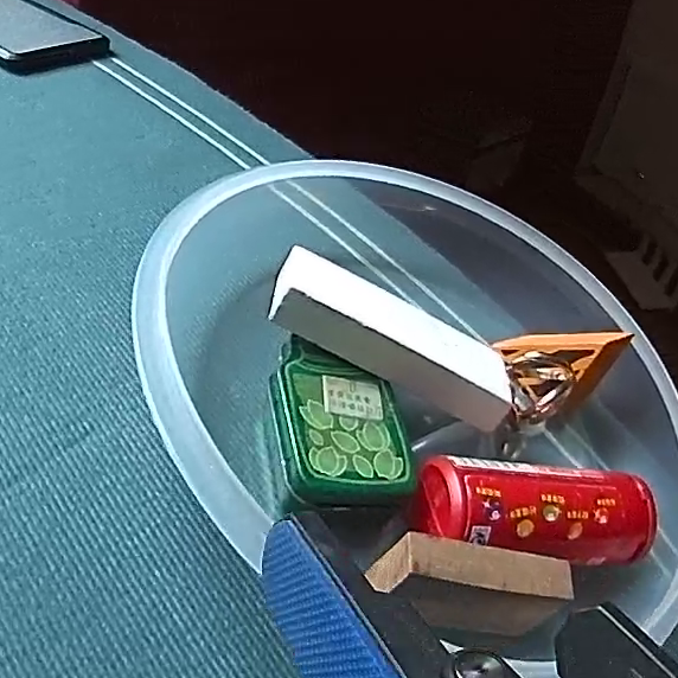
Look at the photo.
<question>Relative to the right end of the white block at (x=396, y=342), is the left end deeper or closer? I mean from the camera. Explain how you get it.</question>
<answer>Ends: left (x=276, y=278); right (x=512, y=409)
Axis, right to left (right, down, forward): [-0.87, -0.44, -0.22]
Result: closer</answer>
